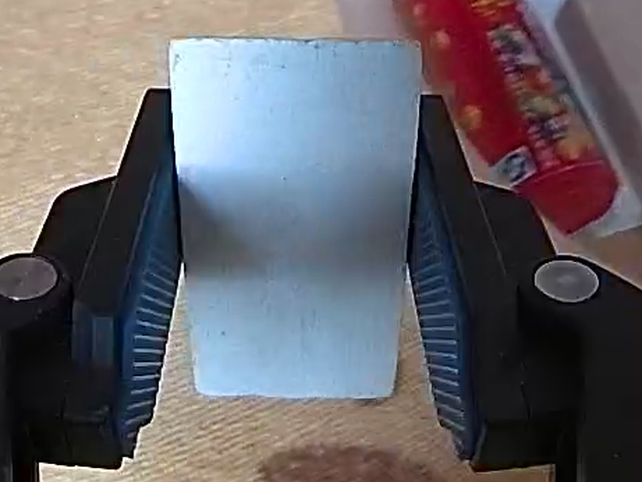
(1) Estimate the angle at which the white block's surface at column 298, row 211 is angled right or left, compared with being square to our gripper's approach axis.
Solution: Left by 1°.
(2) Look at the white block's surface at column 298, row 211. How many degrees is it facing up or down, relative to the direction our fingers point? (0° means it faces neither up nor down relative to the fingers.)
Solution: Up by 3°.
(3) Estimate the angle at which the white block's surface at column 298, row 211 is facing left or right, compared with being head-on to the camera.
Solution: 0°.
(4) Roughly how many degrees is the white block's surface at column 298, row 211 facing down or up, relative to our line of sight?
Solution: Down by 33°.
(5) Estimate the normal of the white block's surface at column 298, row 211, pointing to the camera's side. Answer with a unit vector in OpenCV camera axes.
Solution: (0.03, 0.57, -0.82)
